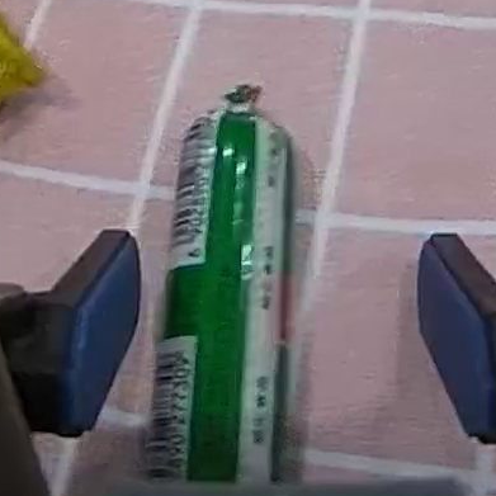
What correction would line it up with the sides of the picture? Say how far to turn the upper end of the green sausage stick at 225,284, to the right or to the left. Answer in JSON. {"turn": "left", "degrees": 3}
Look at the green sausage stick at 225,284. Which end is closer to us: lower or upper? Lower
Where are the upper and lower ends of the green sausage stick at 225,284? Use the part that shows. 238,85 and 214,483
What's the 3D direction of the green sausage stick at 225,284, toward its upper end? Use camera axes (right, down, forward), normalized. [0.05, -0.94, 0.33]
